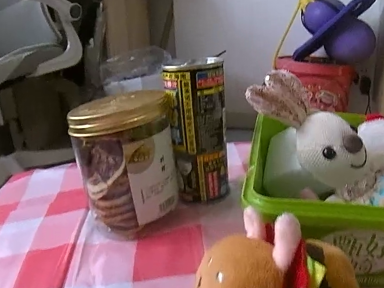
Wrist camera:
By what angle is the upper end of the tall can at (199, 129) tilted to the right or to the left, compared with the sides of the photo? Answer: 3 degrees left
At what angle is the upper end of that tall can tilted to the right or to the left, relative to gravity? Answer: 2 degrees right
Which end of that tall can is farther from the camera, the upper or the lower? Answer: Lower
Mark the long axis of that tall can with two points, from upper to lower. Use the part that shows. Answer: (197, 57) and (203, 202)
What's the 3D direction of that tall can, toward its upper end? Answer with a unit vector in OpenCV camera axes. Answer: x=-0.07, y=-0.94, z=-0.33
